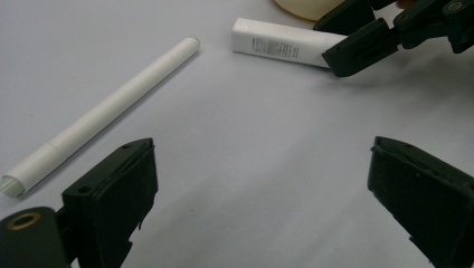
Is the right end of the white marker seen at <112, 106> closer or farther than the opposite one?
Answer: Farther.
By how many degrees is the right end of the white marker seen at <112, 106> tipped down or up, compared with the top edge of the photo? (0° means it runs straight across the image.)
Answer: Up by 38 degrees.
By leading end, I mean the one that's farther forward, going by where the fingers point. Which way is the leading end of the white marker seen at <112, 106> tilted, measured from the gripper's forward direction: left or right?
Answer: Right.
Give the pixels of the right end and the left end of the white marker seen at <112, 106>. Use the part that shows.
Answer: <197, 39> and <2, 193>
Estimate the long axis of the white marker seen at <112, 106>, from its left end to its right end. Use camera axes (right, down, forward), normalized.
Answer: x=0.55, y=-0.69, z=0.48
